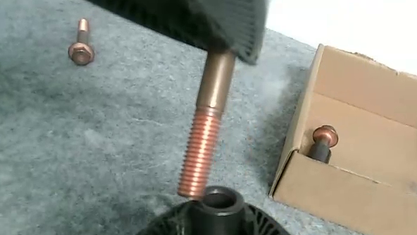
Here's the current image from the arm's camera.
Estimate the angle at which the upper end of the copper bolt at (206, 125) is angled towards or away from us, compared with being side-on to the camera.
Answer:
6 degrees away
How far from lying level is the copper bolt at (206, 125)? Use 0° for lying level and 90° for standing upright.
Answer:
43 degrees
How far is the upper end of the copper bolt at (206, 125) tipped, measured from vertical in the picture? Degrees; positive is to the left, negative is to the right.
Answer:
-13
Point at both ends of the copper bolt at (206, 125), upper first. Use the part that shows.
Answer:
(223, 49) and (189, 198)
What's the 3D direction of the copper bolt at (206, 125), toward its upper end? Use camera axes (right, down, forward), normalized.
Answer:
[0.22, -0.97, 0.13]
